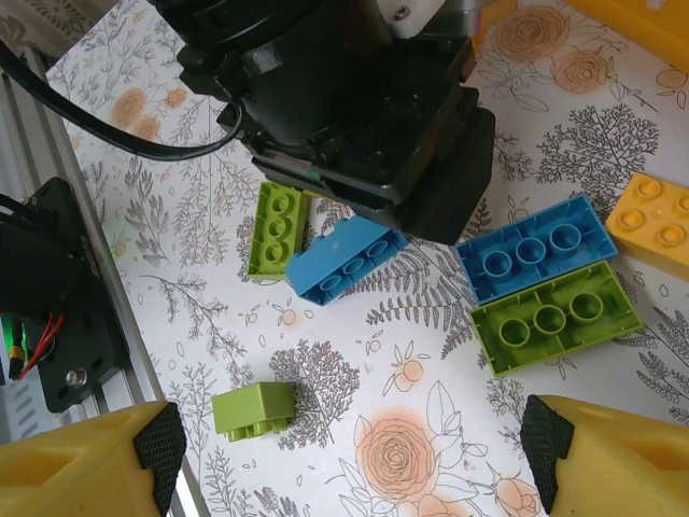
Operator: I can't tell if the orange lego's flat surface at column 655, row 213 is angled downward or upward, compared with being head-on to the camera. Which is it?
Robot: upward
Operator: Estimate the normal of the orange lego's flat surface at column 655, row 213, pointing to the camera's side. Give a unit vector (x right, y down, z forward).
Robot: [-0.39, -0.26, -0.89]
